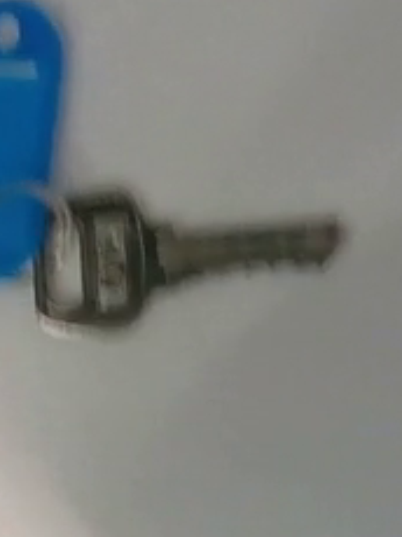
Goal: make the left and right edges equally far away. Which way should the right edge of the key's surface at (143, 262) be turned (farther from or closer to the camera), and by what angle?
turn it 5° farther from the camera
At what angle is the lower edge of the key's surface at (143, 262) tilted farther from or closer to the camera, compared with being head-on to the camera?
0°
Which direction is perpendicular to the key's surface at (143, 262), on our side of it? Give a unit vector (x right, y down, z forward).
[-0.03, 0.00, -1.00]
